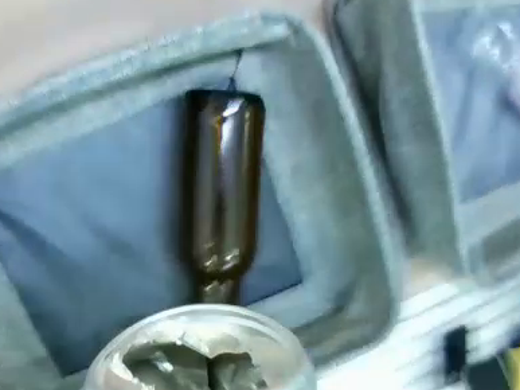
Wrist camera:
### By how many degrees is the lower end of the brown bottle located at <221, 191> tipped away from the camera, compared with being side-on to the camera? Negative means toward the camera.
7

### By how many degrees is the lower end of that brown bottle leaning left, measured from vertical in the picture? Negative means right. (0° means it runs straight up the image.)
1

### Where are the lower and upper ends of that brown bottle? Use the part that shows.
<218, 302> and <222, 79>

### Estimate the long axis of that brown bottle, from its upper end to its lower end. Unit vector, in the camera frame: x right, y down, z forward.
x=-0.04, y=0.99, z=0.11

